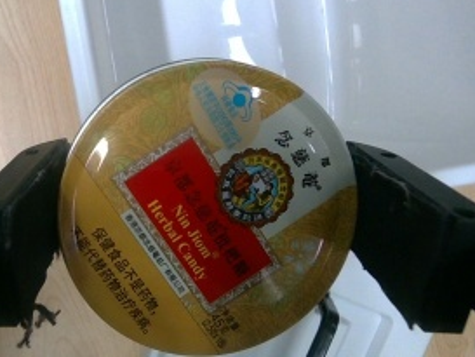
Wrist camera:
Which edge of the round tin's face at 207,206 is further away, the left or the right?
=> The right edge.
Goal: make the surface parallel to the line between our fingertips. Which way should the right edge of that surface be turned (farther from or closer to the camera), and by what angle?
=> Turn it 2 degrees closer to the camera.
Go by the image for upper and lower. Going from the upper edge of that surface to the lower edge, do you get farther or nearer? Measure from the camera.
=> Farther.
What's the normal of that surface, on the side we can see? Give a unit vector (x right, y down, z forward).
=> (0.23, 0.20, -0.95)
